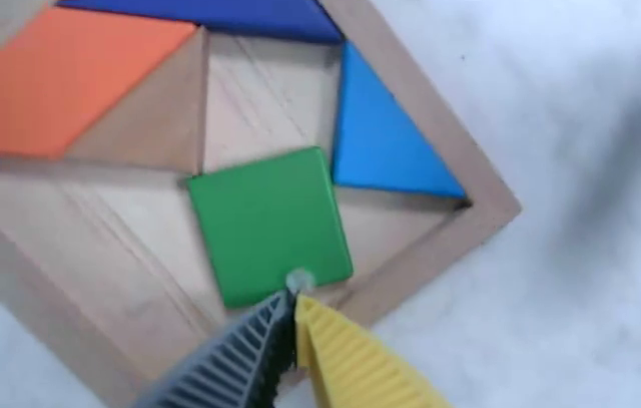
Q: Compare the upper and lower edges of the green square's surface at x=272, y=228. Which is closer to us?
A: the upper edge
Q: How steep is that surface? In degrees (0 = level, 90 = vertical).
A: 5 degrees
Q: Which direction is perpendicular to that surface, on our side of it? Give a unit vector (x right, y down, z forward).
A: [-0.01, 0.15, -0.99]
